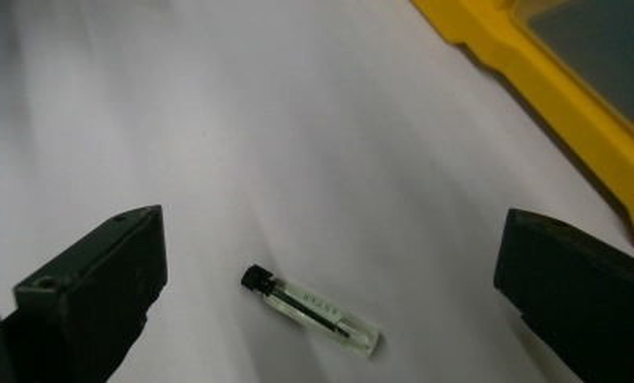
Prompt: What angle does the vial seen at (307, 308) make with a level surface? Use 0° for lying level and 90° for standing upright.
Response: 3 degrees.

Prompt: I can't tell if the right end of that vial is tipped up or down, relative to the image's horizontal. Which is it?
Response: Down.

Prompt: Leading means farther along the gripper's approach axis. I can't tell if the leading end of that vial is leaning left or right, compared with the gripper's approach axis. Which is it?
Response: Left.

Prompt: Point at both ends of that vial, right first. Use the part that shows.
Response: (374, 347) and (245, 272)

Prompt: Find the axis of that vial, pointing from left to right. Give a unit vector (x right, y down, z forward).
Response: [0.88, 0.46, -0.11]

